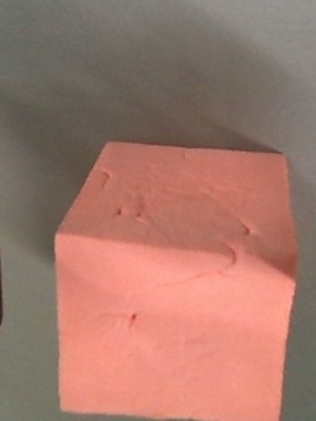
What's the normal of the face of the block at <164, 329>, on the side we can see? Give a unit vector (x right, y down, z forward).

[-0.18, 0.46, -0.87]

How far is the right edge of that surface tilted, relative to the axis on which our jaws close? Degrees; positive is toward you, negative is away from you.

5

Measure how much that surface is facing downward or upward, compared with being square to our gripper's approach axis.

Down by 8 deg

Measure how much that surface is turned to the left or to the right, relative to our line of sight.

Left by 12 deg

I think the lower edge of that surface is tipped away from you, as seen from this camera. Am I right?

Yes

